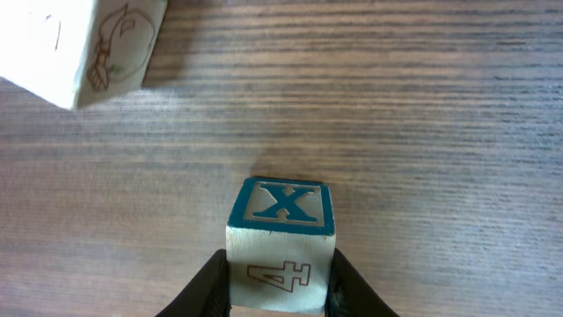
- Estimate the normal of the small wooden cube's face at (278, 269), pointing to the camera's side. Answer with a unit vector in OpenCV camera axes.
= [-0.09, 0.36, -0.93]
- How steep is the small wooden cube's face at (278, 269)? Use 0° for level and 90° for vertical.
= 3 degrees
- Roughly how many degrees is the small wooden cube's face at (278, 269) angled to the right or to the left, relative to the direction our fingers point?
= To the left by 5 degrees
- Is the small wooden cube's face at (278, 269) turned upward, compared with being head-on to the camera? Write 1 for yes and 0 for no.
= 0
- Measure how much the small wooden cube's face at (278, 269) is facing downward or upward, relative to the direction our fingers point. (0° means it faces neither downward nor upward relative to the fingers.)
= Upward by 3 degrees
